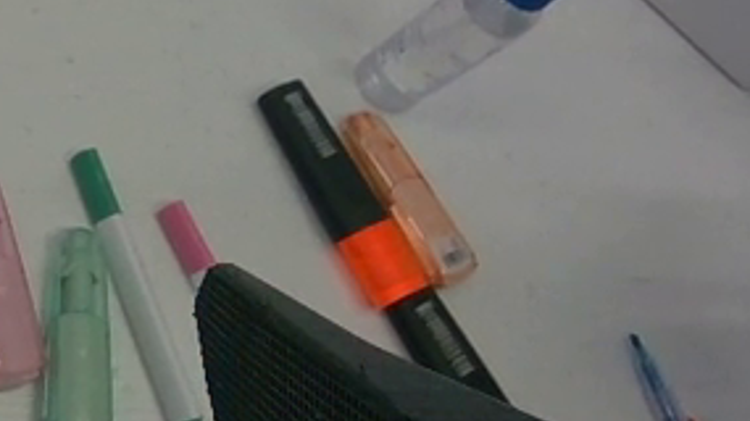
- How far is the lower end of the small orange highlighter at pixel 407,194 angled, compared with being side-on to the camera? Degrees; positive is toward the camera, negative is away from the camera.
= 5
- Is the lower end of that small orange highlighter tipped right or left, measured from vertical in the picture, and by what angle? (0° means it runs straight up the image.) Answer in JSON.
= {"direction": "right", "degrees": 33}
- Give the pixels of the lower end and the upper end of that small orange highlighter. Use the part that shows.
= 462,278 and 353,114
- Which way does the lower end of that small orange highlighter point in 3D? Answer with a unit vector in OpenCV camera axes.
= x=0.51, y=0.86, z=-0.09
